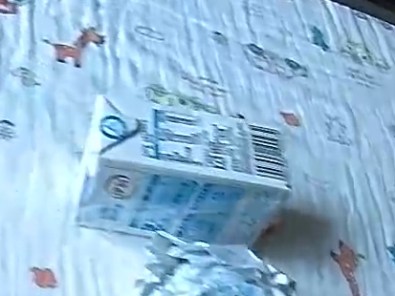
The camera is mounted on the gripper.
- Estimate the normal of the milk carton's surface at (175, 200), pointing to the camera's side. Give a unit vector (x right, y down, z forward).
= (0.06, 0.77, -0.64)
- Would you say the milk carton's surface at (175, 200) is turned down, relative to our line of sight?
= Yep
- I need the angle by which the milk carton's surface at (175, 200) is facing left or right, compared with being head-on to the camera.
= Right by 1°
